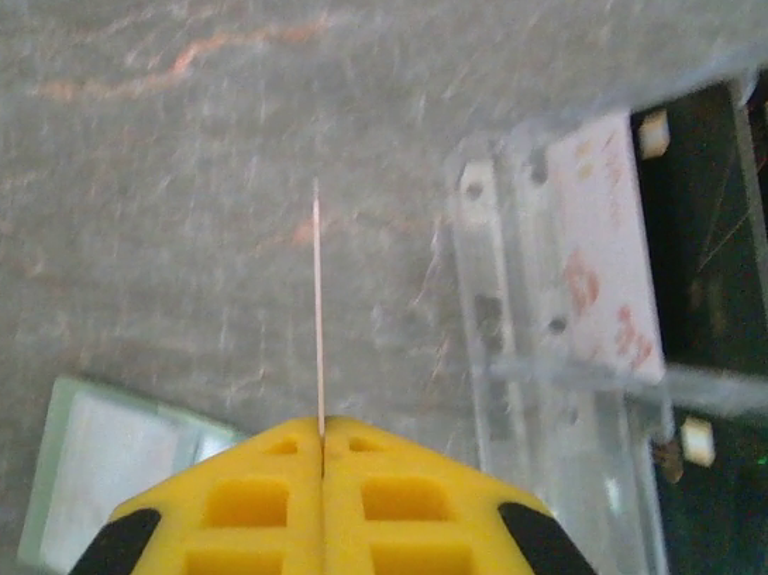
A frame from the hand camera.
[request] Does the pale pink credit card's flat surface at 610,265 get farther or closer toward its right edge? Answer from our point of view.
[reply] closer
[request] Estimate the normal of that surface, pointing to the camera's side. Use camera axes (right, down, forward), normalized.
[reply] (-0.97, 0.14, -0.19)
